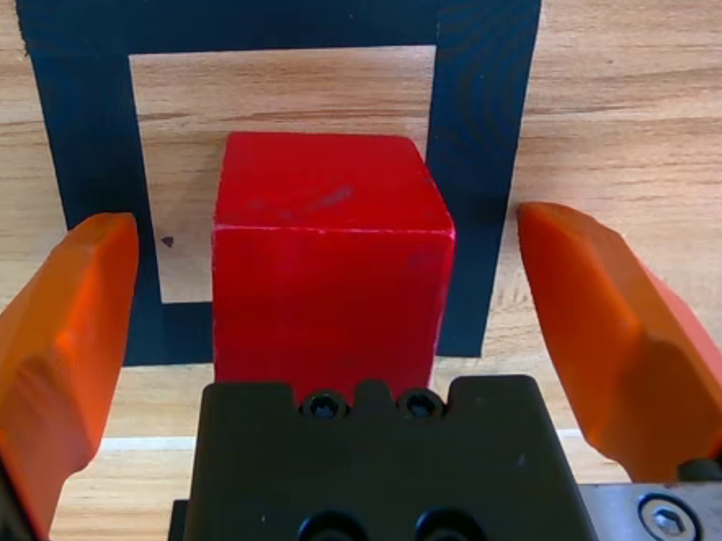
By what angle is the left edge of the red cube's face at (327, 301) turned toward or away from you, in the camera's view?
4° toward me
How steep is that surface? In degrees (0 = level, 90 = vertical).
1°
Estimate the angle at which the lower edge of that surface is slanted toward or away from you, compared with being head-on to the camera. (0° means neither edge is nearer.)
36° away from me
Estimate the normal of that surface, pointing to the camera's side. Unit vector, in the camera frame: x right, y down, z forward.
(0.10, 0.55, -0.83)
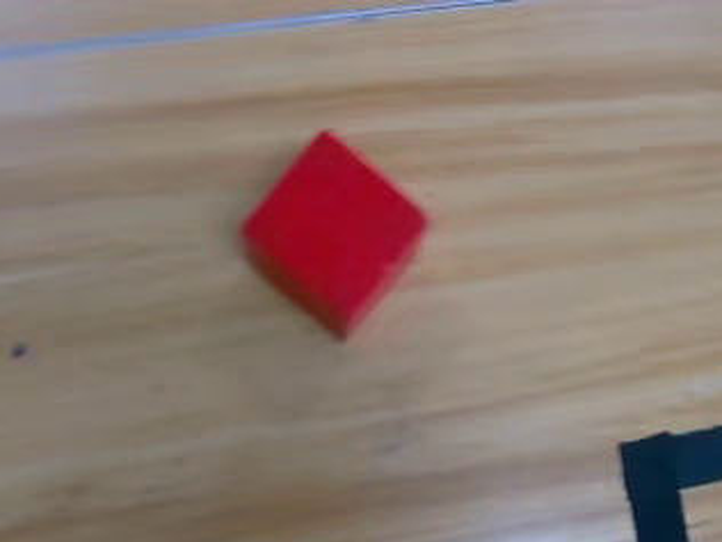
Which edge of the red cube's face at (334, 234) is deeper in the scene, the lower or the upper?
the upper edge
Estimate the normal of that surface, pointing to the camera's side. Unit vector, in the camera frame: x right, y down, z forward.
(0.04, -0.23, -0.97)
